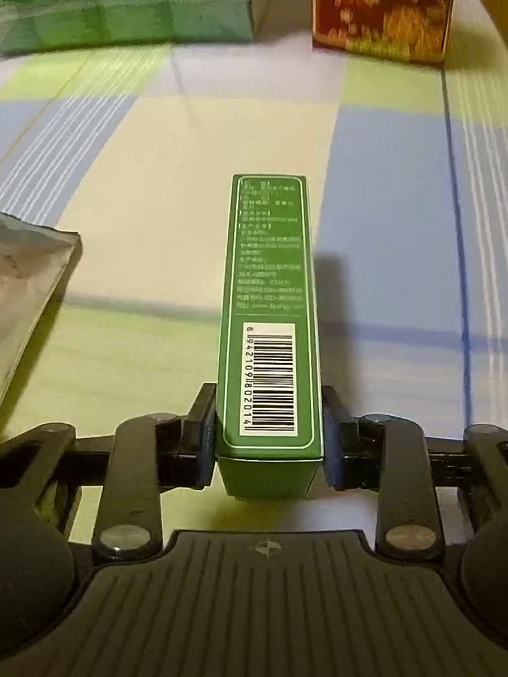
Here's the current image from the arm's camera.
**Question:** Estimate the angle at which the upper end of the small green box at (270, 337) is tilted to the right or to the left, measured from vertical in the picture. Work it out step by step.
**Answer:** Ends: upper (273, 175); lower (267, 498)
Result: right by 1°

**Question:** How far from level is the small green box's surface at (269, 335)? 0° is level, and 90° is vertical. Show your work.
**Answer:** Normal (right, down, forward): [-0.04, -0.50, -0.86]
Up: [-0.06, -0.46, -0.88]
Result: 3°

